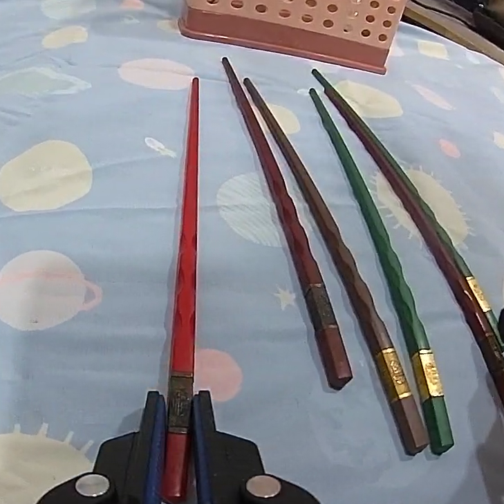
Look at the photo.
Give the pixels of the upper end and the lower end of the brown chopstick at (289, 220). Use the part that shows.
(223, 58) and (342, 388)
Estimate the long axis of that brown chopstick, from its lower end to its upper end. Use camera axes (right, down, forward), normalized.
x=-0.20, y=-0.77, z=0.61
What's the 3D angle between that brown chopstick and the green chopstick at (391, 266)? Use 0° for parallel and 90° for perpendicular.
5°
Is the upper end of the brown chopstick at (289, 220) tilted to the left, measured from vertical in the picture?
yes
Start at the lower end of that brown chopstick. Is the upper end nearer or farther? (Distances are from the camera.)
farther
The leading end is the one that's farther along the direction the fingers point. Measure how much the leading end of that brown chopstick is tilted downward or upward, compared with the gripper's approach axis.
40° up
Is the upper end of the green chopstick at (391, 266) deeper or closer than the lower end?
deeper
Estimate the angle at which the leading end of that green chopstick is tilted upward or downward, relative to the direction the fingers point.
39° up
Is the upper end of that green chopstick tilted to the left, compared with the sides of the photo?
yes
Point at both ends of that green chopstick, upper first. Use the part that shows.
(309, 89) and (445, 452)
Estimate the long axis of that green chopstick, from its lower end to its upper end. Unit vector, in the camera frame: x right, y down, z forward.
x=-0.12, y=-0.76, z=0.64
